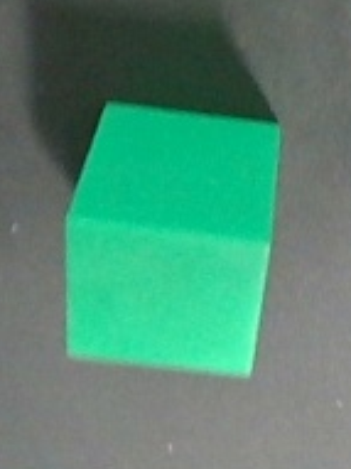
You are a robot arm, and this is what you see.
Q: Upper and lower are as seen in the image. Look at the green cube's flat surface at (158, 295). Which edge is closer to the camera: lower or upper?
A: upper
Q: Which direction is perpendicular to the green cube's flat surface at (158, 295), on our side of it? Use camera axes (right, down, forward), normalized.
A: (-0.11, 0.62, -0.77)
